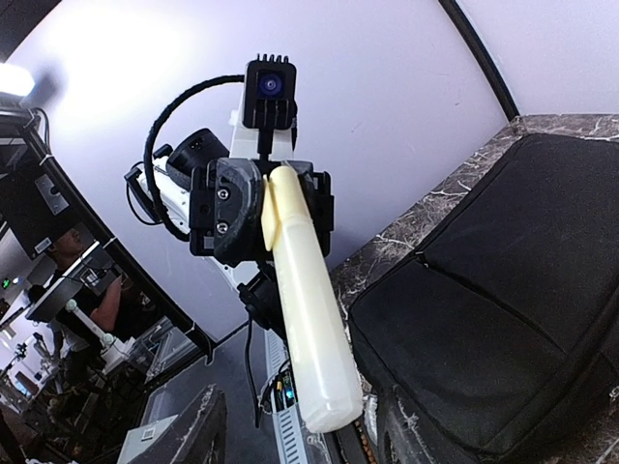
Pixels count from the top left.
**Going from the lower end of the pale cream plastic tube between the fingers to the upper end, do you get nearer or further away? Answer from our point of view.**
further away

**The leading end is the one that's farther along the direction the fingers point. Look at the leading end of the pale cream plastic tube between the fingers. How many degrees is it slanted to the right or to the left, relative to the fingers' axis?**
left by 11 degrees

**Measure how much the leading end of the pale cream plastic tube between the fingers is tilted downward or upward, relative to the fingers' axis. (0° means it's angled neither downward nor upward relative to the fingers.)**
up by 18 degrees

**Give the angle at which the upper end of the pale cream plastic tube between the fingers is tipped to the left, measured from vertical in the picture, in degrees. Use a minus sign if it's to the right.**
14

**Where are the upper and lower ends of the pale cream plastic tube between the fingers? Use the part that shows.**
x=275, y=168 and x=340, y=428

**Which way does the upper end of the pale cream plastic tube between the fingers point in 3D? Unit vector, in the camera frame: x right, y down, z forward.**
x=-0.20, y=-0.67, z=0.72

